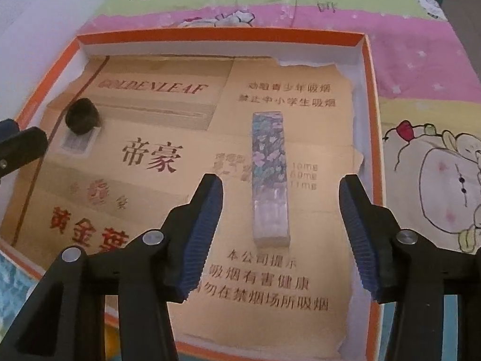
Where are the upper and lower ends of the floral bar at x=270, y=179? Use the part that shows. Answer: x=269, y=111 and x=271, y=247
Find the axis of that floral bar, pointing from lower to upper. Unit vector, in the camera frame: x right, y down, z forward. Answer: (0.03, -0.92, 0.38)
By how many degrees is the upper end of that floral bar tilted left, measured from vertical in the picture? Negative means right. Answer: 1
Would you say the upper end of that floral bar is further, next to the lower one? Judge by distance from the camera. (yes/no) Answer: Yes.
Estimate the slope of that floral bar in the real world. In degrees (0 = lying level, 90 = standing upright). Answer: 4 deg.
